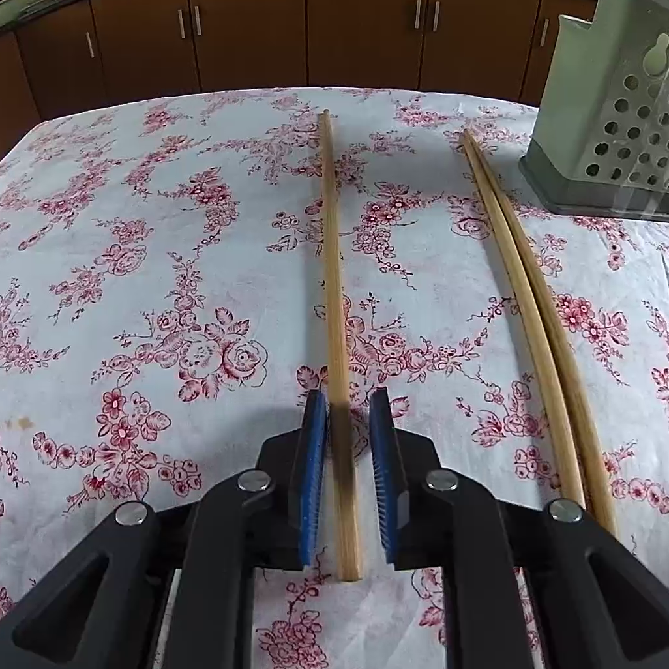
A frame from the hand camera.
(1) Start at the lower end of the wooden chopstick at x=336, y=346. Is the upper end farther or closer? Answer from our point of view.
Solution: Farther
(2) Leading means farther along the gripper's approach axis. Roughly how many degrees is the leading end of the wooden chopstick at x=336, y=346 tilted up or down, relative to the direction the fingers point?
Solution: Up by 36°
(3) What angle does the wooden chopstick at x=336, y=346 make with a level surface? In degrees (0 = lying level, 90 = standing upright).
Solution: 0°
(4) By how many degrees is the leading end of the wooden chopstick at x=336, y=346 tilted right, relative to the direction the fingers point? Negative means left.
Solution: -4
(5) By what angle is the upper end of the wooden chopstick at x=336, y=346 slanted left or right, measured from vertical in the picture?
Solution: Left by 3°
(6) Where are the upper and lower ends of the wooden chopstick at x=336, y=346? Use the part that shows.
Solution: x=326, y=109 and x=349, y=581
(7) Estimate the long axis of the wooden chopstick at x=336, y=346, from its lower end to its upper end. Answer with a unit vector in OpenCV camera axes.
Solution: [-0.04, -0.83, 0.56]
